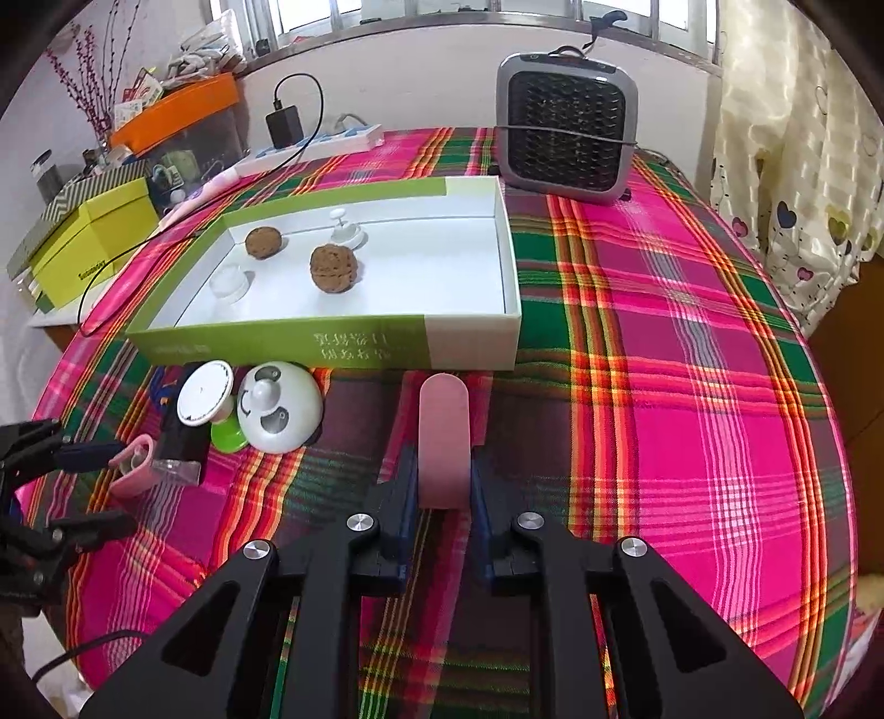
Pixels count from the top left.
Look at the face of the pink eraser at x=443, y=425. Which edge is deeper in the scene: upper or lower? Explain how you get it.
Normal (right, down, forward): [0.01, -0.51, -0.86]
Result: upper
